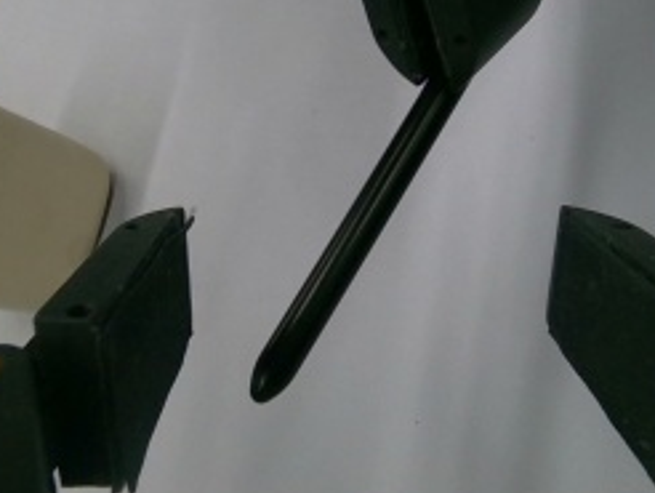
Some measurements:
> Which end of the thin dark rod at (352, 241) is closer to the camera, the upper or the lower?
lower
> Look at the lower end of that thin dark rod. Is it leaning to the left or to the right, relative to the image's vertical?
left
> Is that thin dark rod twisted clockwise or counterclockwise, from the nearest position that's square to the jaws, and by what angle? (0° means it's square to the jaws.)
35° CW
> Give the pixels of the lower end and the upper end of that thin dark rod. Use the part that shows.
(257, 401) and (447, 82)
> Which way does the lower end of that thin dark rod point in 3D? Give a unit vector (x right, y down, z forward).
(-0.51, 0.85, -0.13)
